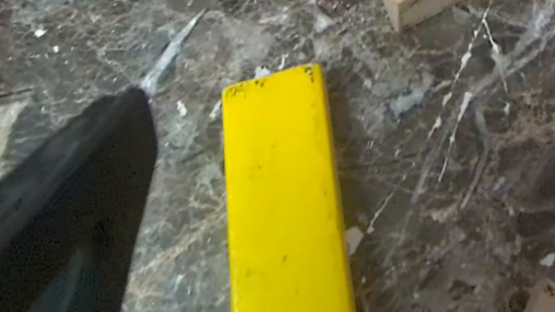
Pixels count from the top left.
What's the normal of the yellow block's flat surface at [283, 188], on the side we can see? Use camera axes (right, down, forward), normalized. [-0.18, -0.13, -0.98]
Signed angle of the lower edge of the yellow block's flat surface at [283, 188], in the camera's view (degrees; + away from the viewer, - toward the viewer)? -6
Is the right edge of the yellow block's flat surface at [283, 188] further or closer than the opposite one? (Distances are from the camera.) Closer
